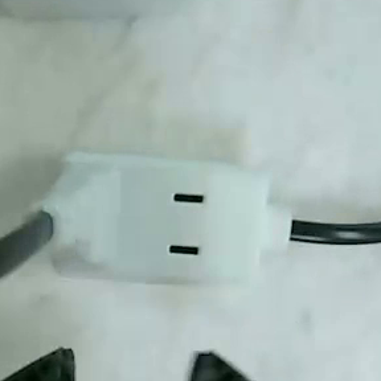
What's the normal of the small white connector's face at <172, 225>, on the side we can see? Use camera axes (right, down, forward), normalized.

[0.09, 0.00, -1.00]

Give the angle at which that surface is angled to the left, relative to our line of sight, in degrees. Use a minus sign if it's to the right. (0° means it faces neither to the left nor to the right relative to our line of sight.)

-4

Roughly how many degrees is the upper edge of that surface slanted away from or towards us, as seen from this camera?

Towards by 3°.

